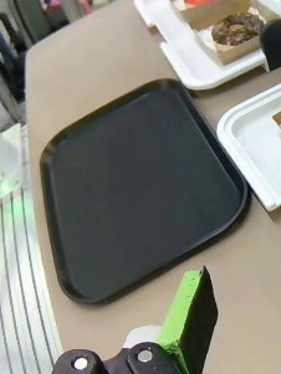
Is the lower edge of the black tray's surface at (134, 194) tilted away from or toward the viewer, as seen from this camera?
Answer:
Toward the viewer
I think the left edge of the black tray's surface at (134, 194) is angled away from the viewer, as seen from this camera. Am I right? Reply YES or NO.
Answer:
YES
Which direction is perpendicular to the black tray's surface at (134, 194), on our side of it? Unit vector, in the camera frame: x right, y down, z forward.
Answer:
(-0.44, -0.61, -0.66)
